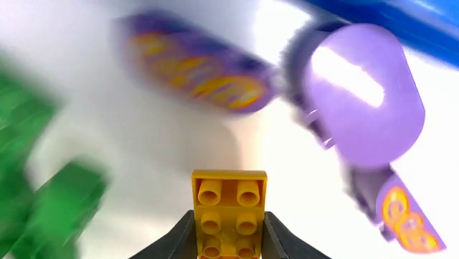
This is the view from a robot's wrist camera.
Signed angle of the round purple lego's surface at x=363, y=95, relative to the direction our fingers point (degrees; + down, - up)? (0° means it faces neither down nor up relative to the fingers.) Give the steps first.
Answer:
Normal (right, down, forward): x=-0.04, y=0.33, z=-0.94
Fingers: x=0.00, y=-0.64, z=0.77
Result: -21
